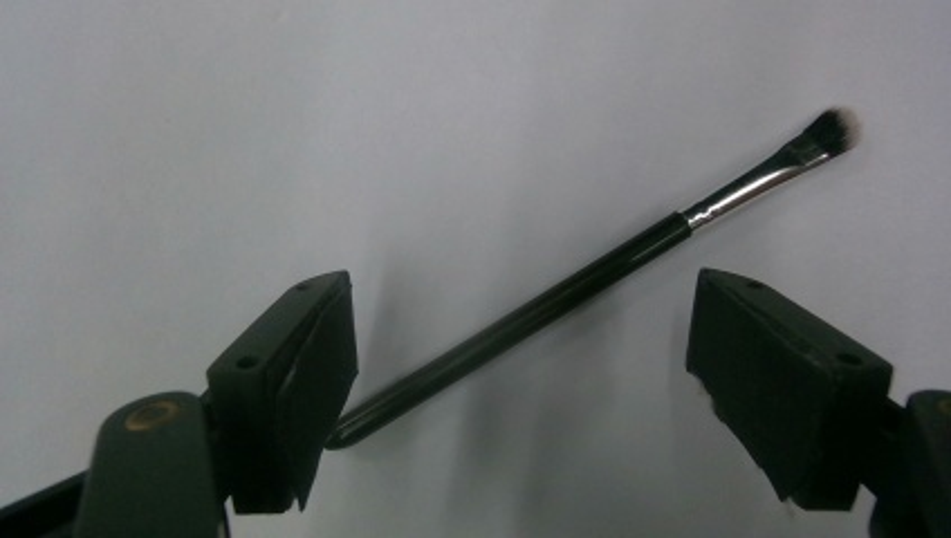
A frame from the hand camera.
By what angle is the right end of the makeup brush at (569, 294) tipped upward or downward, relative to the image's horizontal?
31 deg up
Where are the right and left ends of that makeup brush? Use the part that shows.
(856, 118) and (324, 444)
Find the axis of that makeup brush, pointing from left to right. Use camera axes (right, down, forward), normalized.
x=0.86, y=-0.51, z=0.06
